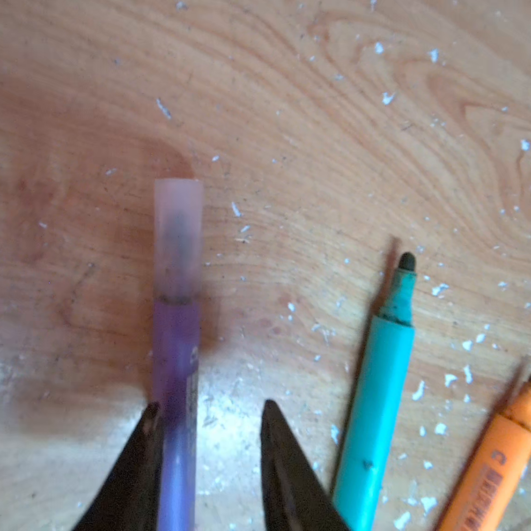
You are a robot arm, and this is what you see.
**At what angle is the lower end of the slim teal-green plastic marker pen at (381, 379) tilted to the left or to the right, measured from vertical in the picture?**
12 deg to the left

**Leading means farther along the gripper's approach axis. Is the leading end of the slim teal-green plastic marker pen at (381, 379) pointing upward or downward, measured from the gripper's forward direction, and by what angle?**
65 deg upward

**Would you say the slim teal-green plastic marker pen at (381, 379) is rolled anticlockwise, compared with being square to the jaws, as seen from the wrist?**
no

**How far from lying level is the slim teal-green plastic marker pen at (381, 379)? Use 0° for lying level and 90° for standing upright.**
1 deg

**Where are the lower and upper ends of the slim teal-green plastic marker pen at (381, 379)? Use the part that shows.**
(349, 529) and (408, 252)

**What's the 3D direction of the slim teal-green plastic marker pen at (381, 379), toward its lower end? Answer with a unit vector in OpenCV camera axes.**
(-0.21, 0.98, 0.06)

